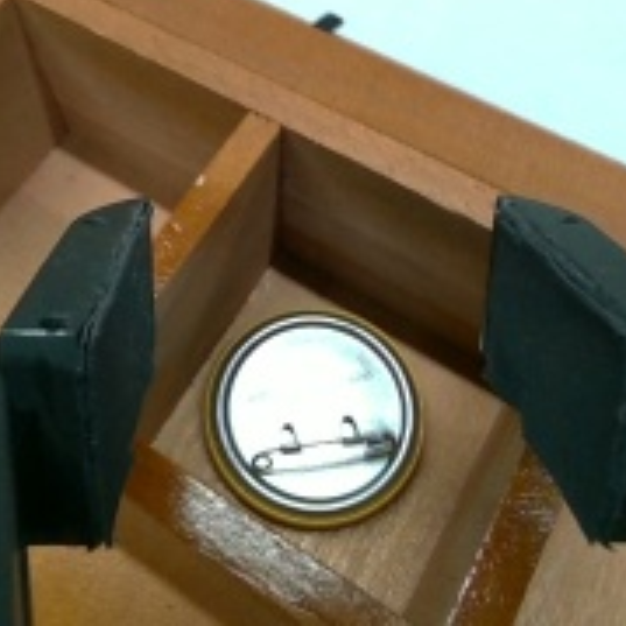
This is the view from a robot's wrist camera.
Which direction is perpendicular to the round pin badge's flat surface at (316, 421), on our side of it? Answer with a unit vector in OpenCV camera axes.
(0.03, -0.35, -0.94)
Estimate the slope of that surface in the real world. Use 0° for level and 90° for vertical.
1 degree.
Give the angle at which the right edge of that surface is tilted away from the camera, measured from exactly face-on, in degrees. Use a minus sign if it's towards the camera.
2
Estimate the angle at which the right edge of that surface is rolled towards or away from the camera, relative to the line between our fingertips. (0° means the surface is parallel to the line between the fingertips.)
3 degrees towards the camera.
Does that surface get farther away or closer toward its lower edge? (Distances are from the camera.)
Closer.
